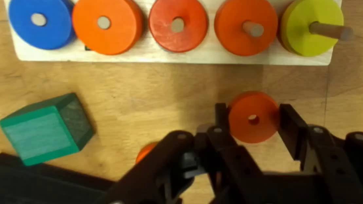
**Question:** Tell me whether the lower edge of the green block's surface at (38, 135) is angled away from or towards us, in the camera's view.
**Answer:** Away

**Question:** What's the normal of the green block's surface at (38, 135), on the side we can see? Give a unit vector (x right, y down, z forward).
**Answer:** x=-0.05, y=0.35, z=-0.93

